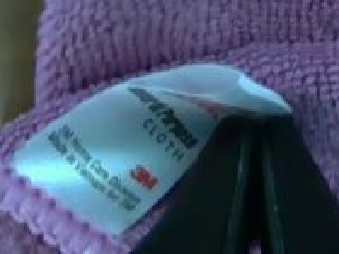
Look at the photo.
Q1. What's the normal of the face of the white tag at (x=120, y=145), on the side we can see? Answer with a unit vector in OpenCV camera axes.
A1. [-0.08, 0.41, -0.91]

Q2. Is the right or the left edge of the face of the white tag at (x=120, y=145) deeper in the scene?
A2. Left

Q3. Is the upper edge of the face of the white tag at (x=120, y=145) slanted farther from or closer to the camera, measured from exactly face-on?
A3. Closer

